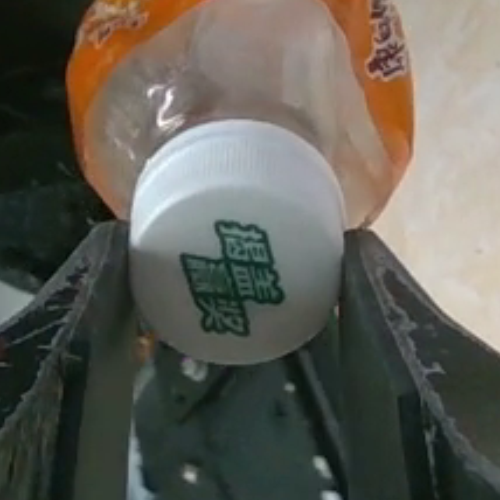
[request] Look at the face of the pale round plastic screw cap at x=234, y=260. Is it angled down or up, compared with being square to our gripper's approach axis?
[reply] up
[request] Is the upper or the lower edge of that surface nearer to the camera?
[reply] upper
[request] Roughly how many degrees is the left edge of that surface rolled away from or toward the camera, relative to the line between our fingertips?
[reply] 4° away
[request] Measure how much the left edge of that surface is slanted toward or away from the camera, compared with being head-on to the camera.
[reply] 6° away
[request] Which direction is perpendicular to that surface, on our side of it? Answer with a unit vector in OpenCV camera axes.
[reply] (-0.07, 0.48, -0.88)
